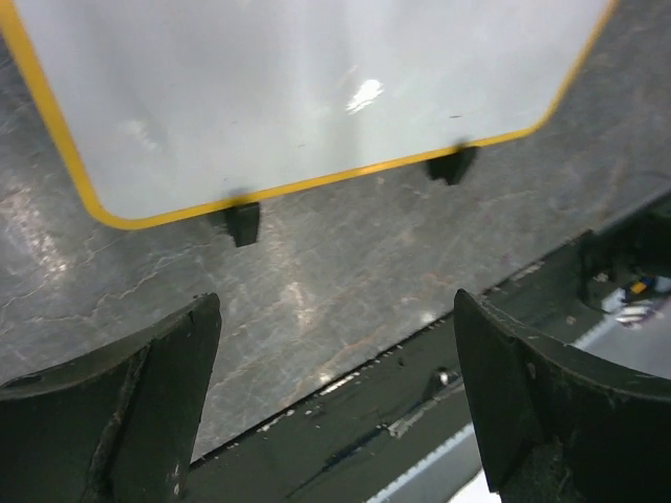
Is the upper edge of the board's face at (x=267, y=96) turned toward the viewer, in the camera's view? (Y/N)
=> Y
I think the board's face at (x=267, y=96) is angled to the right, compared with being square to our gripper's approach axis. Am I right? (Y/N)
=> Y
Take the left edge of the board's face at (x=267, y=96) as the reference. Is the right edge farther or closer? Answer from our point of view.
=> Farther
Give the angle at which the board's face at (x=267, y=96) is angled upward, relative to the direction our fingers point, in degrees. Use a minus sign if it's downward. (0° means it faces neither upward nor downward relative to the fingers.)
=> -3
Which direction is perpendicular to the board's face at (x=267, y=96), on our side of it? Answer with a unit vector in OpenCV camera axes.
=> [0.45, 0.71, -0.54]
